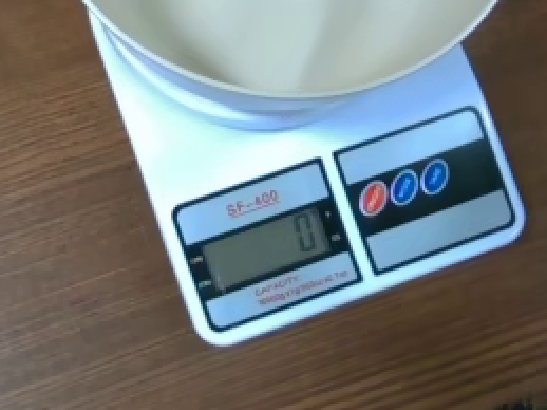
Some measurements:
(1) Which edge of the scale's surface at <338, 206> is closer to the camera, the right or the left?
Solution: Left.
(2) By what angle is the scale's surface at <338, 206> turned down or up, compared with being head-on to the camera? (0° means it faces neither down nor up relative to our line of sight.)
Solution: 3° up.
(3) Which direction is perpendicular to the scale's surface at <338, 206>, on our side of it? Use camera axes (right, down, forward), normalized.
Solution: (0.16, -0.05, -0.99)
